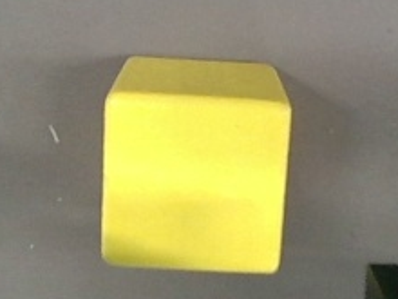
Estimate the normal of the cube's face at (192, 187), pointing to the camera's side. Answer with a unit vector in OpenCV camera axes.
x=-0.04, y=0.32, z=-0.95

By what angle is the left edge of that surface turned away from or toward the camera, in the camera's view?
Away by 3 degrees

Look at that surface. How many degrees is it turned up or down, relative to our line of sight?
Down by 22 degrees

